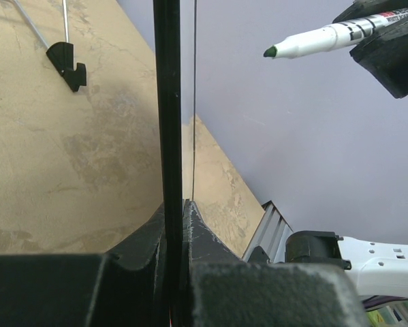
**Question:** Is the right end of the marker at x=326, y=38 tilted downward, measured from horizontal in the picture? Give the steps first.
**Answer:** Ends: right x=407, y=14; left x=263, y=56
Result: No.

